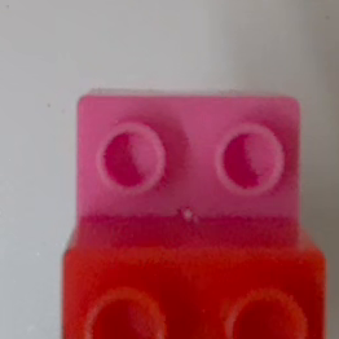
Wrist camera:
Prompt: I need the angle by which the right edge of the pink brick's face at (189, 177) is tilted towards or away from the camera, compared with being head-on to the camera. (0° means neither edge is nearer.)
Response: Away by 1 degree.

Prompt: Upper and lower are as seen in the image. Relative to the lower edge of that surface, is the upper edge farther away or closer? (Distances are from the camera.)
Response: Closer.

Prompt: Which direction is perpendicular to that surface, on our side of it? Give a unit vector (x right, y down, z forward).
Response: x=0.00, y=0.14, z=-0.99

